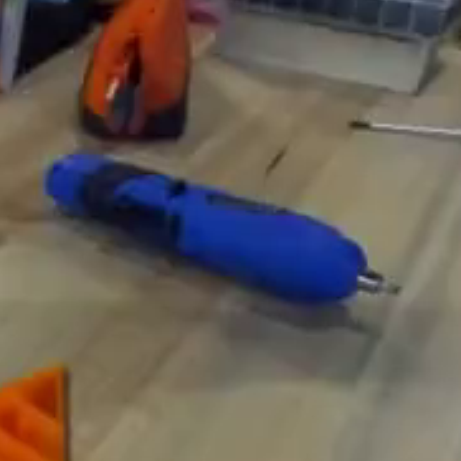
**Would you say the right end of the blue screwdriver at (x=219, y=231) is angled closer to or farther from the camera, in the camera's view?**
Closer to the camera.

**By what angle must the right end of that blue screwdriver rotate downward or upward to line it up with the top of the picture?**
Turn it 19 degrees upward.

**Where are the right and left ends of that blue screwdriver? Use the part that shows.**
(x=397, y=293) and (x=48, y=171)

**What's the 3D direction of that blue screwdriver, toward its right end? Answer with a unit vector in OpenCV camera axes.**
[0.87, 0.31, -0.38]

